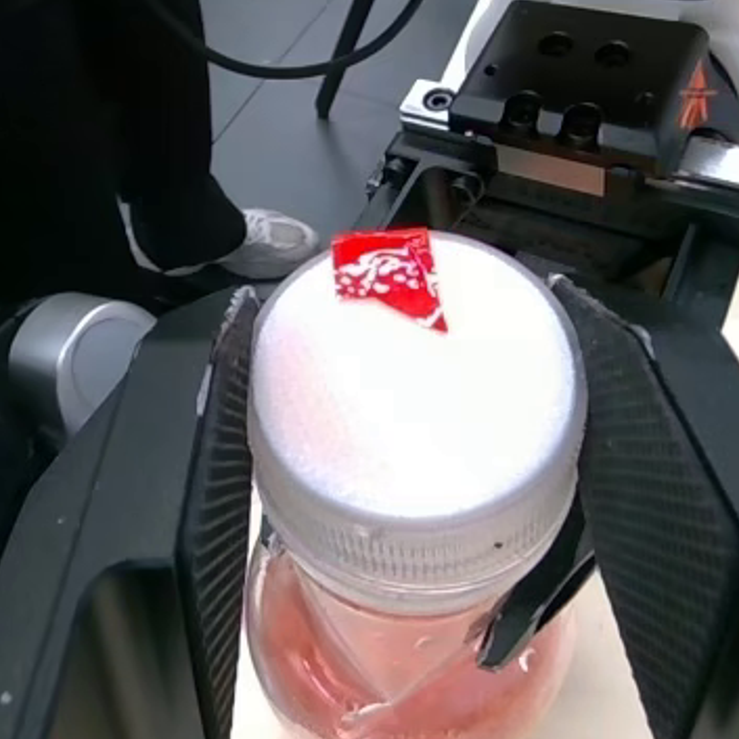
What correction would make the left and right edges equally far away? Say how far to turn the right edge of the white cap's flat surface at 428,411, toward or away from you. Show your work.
Normal (right, down, forward): (0.00, -0.43, -0.90)
Result: turn it toward me by 4 deg
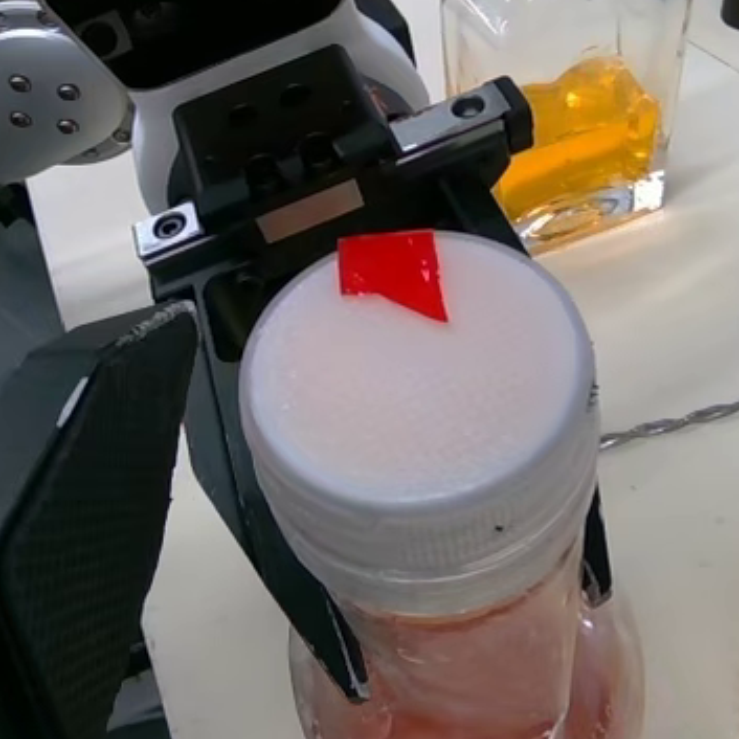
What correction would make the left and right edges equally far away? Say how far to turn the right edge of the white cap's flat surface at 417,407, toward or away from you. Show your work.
Normal (right, down, forward): (-0.08, -0.59, -0.80)
Result: turn it away from me by 3 deg
